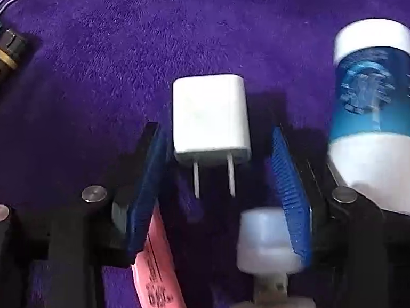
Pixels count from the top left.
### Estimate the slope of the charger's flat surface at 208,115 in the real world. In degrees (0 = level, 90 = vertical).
4 deg

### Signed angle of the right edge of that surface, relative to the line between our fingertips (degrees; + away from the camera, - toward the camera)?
-7

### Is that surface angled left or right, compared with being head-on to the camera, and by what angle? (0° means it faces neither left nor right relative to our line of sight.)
left by 9 deg

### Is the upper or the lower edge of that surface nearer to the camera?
the lower edge

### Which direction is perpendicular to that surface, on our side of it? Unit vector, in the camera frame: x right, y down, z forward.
(-0.16, -0.28, -0.95)

